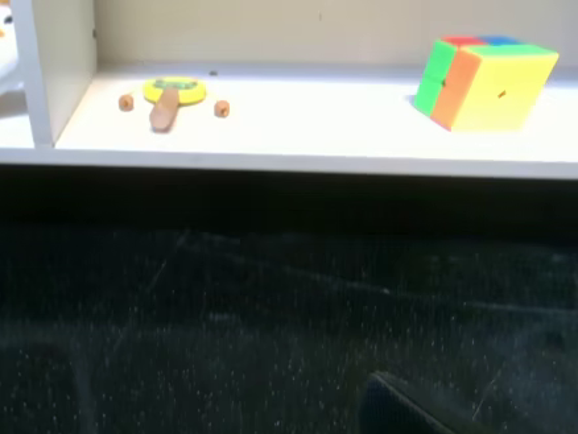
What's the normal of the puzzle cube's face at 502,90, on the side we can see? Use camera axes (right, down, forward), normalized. (0.24, 0.62, -0.74)
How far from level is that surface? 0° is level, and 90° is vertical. 86°.
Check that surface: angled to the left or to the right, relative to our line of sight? To the right.
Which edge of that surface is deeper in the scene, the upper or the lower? The lower edge.
